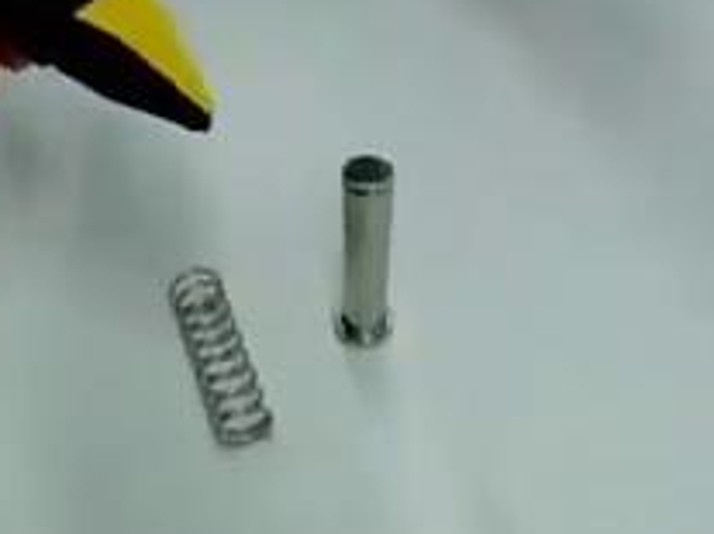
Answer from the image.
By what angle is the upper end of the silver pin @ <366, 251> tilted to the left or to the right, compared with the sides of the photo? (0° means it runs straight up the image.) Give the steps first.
Ends: upper <369, 156>; lower <363, 346>
Result: to the right by 2 deg
